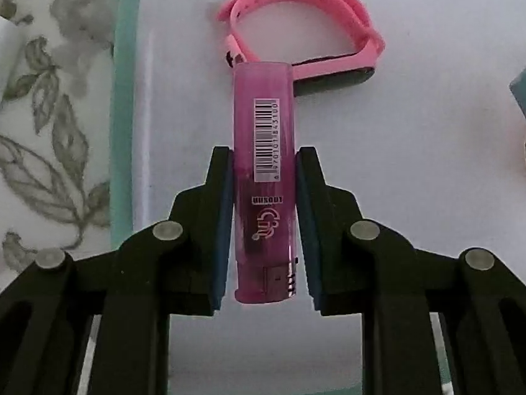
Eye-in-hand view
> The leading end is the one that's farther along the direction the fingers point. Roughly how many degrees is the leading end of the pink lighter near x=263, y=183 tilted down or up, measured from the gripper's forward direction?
68 deg up
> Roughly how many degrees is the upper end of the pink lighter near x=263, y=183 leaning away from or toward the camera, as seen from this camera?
12 deg toward
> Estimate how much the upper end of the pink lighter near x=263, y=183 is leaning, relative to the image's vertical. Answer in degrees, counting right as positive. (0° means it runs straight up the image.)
-2
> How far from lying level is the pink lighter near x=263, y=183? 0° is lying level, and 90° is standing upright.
10 deg
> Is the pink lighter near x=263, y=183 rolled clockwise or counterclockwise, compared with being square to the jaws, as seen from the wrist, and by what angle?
3 deg counterclockwise
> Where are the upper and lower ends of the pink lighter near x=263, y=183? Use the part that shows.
x=258, y=61 and x=268, y=303
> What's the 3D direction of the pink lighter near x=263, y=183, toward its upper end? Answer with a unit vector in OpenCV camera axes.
x=-0.04, y=-0.97, z=-0.23
